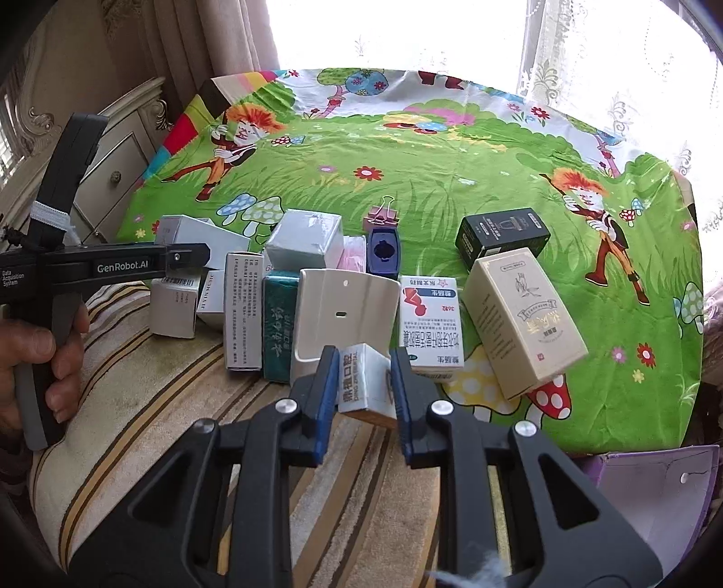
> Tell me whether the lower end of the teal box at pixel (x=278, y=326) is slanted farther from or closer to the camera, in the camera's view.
farther
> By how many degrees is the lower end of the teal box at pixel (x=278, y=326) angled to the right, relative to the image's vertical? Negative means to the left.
-2
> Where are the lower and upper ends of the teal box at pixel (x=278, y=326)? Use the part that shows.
(x=276, y=382) and (x=281, y=270)
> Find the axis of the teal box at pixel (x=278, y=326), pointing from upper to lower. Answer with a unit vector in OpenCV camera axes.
(-0.11, 0.98, 0.15)
